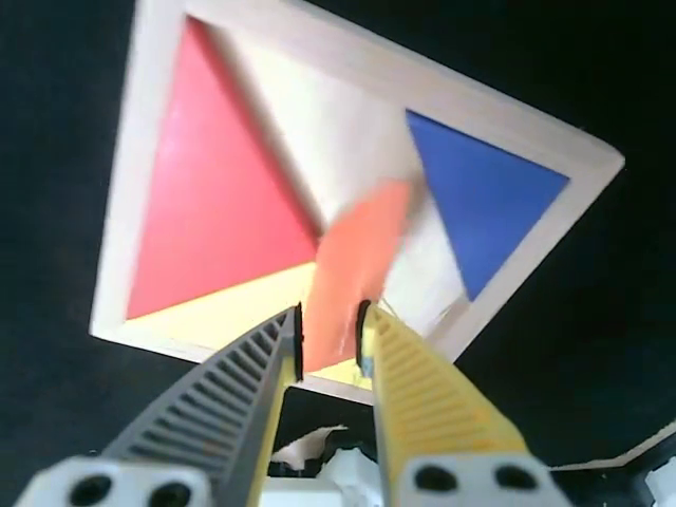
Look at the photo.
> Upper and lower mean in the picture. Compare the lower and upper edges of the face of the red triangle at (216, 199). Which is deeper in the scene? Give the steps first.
Normal (right, down, forward): [-0.02, 0.64, -0.77]
Result: lower
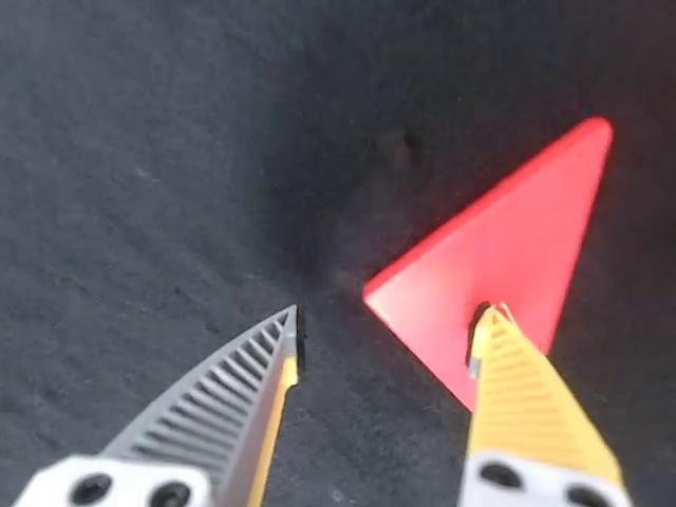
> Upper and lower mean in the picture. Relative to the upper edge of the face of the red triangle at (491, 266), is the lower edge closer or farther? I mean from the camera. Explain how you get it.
Normal (right, down, forward): [-0.01, 0.41, -0.91]
Result: farther
